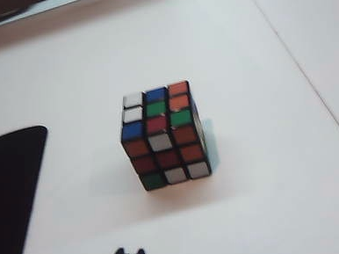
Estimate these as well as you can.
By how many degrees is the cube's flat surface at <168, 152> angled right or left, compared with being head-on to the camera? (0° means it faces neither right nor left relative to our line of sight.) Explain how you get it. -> Normal (right, down, forward): (0.06, 0.66, -0.75)
Result: Right by 4 degrees.
